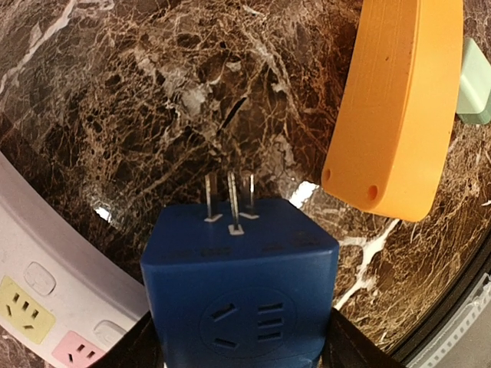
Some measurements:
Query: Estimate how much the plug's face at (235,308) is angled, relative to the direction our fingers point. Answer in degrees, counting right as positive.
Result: 7
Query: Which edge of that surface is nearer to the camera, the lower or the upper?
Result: Upper
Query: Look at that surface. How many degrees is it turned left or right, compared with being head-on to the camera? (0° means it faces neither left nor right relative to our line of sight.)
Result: 7 deg right
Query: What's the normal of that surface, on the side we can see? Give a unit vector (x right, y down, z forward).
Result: (0.13, 0.17, -0.98)
